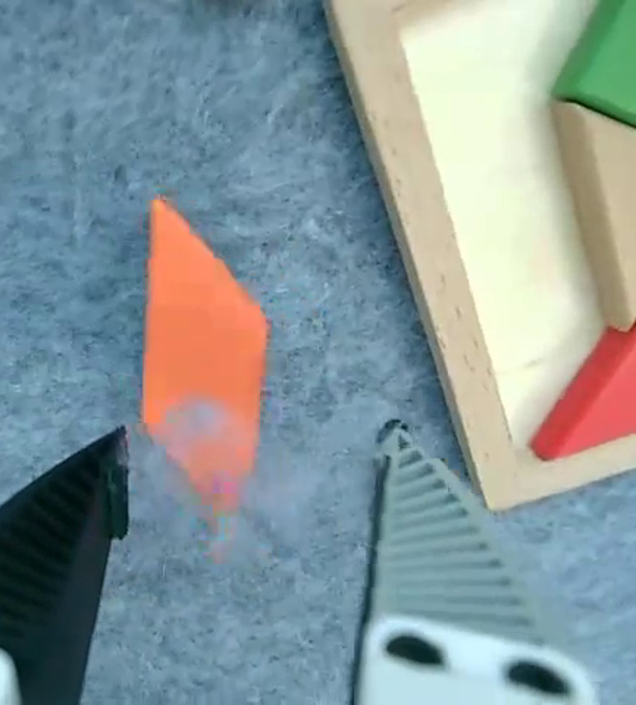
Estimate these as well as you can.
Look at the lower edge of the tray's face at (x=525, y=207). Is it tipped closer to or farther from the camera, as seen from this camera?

farther from the camera

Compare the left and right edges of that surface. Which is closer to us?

the left edge

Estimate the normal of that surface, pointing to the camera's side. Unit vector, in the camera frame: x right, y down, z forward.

[0.18, 0.37, -0.91]

